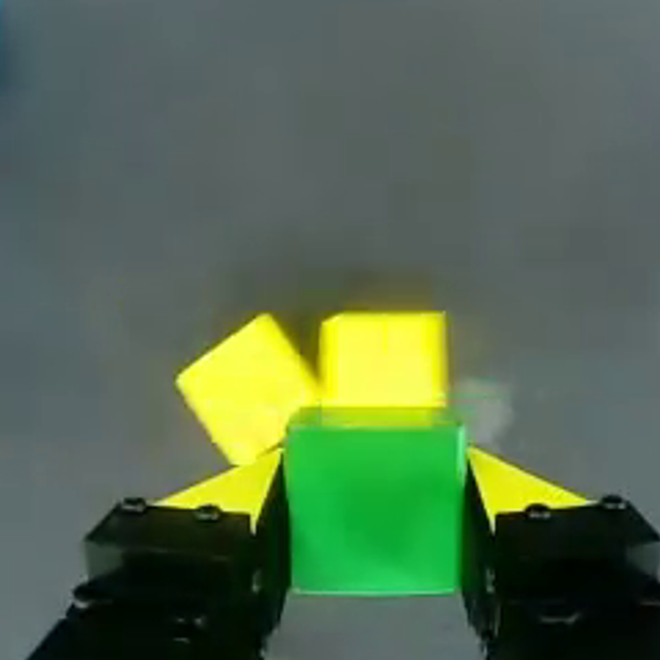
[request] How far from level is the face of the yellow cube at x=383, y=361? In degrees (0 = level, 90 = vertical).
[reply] 1 deg
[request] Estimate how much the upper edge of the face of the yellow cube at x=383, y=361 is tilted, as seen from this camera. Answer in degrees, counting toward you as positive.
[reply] -2
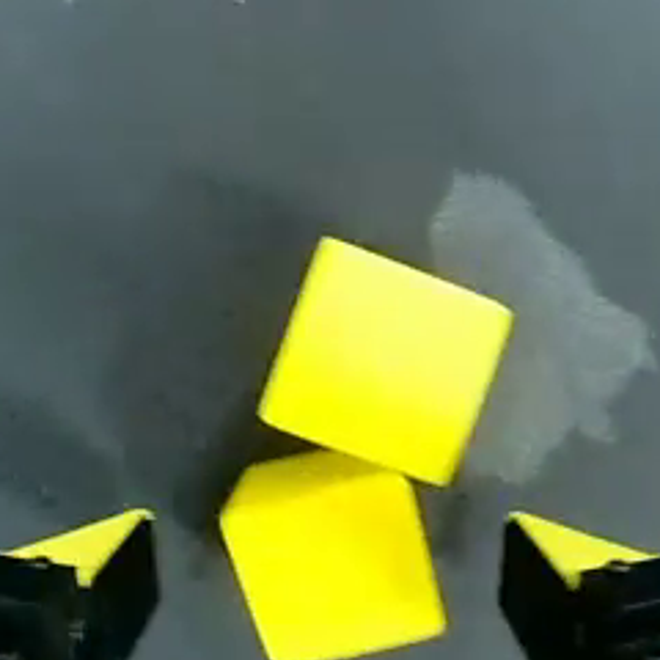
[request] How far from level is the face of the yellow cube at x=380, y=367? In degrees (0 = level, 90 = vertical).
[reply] 1 deg
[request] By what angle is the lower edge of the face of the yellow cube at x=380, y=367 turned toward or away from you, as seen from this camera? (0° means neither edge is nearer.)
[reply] Away from me by 6 deg
